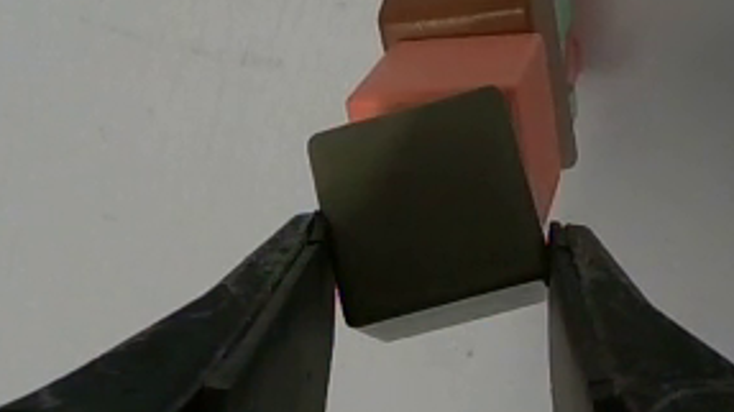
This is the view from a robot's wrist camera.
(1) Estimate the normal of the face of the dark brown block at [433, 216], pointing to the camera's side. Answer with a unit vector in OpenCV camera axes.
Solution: (-0.16, -0.02, -0.99)
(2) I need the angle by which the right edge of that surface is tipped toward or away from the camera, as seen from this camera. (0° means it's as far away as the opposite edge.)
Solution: 5 degrees toward
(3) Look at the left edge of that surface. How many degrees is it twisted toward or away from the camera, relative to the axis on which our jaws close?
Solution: 2 degrees away
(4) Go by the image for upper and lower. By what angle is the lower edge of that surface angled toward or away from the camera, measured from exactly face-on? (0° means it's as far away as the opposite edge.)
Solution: 1 degree toward
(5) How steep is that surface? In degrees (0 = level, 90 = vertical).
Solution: 29 degrees
